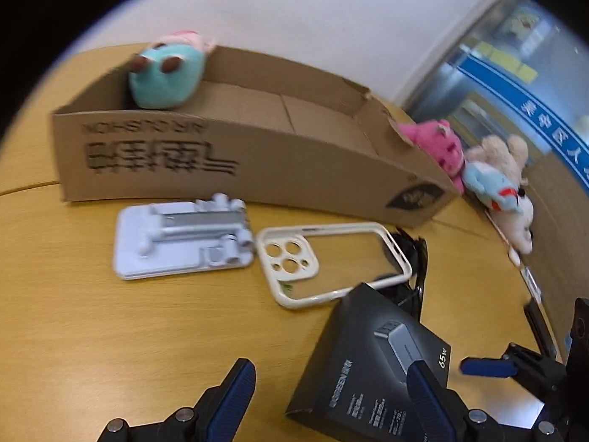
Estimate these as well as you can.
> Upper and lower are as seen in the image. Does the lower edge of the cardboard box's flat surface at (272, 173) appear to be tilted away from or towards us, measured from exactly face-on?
away
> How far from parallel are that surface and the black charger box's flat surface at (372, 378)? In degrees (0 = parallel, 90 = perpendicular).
86 deg
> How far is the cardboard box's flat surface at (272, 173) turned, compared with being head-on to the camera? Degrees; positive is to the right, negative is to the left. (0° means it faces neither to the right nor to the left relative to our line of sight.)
9
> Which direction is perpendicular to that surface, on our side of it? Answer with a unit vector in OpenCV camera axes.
(0.18, 0.77, -0.61)
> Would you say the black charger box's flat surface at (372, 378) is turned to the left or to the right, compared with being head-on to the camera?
right
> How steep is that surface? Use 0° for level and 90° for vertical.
3 deg
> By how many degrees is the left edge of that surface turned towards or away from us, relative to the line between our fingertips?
towards by 25 deg
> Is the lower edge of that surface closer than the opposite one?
yes
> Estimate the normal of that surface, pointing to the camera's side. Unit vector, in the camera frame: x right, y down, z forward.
(0.34, -0.68, -0.64)
